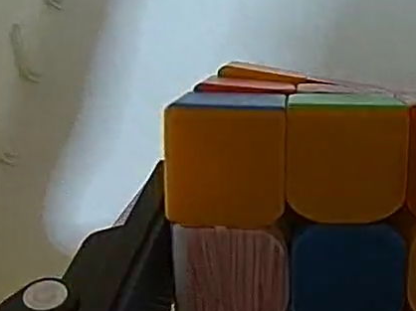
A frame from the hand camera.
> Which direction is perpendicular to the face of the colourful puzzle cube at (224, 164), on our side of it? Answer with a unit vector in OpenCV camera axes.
(-0.18, 0.19, -0.97)
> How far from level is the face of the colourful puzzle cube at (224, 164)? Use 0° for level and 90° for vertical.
38 deg.
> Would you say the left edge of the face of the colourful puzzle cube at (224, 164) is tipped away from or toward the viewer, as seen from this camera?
Away from the viewer.
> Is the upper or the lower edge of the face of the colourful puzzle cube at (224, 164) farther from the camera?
The lower edge.
